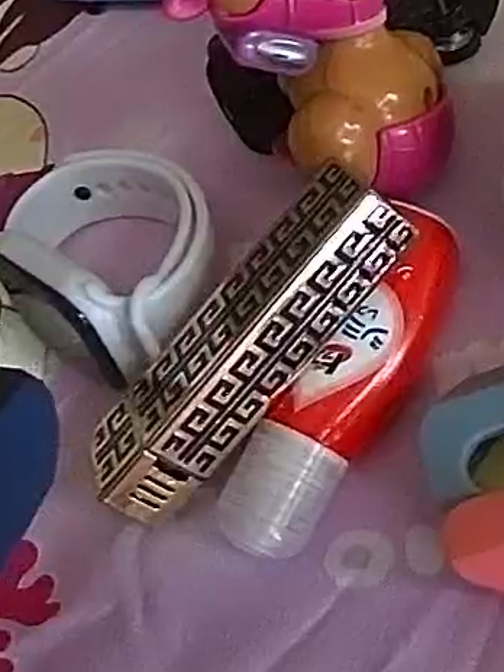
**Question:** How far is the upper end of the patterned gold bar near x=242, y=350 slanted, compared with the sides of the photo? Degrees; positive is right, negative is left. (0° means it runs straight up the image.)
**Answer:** 40

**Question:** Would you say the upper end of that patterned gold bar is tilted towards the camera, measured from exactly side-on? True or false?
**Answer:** true

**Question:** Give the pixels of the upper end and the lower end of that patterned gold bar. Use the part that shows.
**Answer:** x=374, y=191 and x=112, y=507

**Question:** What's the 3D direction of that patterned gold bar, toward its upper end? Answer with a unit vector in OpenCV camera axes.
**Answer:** (0.62, -0.75, -0.23)

